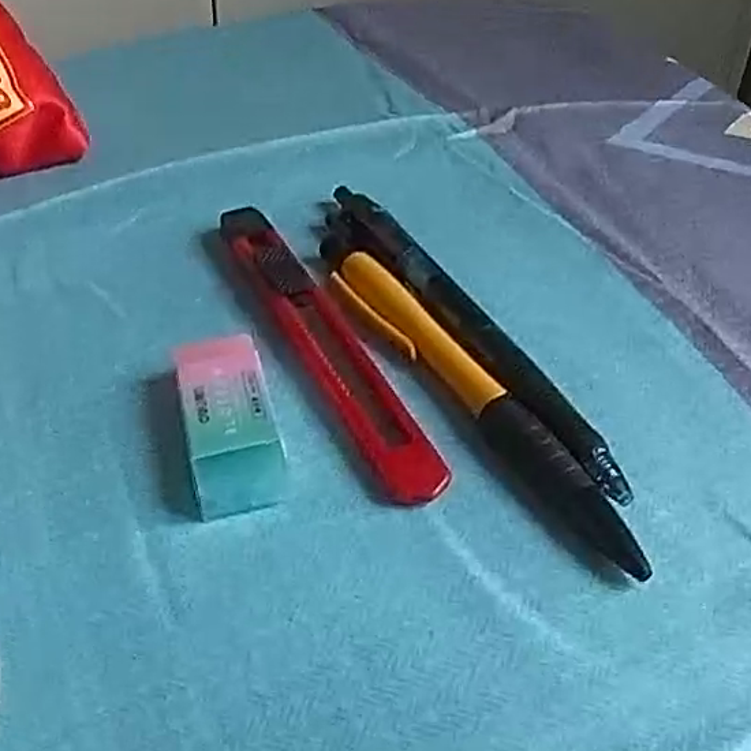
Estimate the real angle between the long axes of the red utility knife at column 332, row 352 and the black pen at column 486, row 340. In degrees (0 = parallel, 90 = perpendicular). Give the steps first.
Ends: upper column 232, row 207; lower column 430, row 500
Axis, lower to upper (right, down, forward): (-0.44, -0.63, 0.64)
Other ends: upper column 333, row 190; lower column 632, row 499
Other axis, lower to upper: (-0.47, -0.59, 0.66)
Result: 3°
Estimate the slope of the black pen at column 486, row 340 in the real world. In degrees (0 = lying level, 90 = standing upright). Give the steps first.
Ends: lower column 632, row 499; upper column 333, row 190
Axis, upper to lower (right, down, forward): (0.47, 0.59, -0.66)
Up: (0.02, -0.75, -0.66)
Result: 0°
